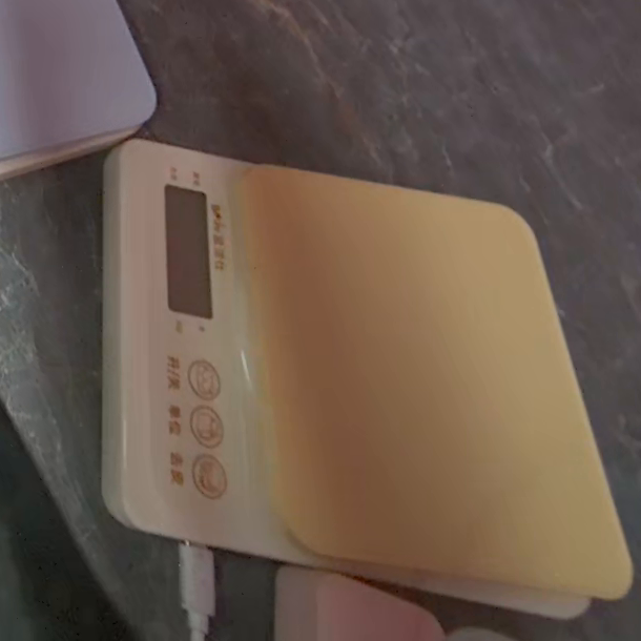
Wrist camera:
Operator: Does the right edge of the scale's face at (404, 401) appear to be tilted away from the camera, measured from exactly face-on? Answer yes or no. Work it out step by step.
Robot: Normal (right, down, forward): (0.59, -0.11, -0.80)
Result: Yes.
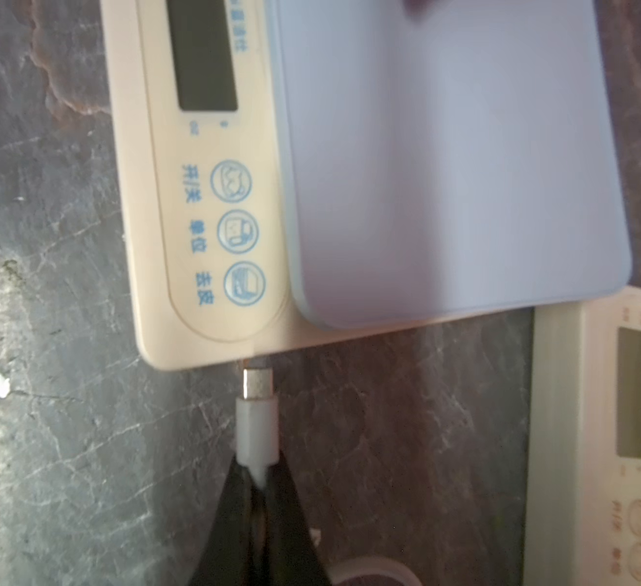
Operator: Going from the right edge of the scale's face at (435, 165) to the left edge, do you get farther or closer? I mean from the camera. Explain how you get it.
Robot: Normal (right, down, forward): (0.41, -0.05, -0.91)
Result: Closer.
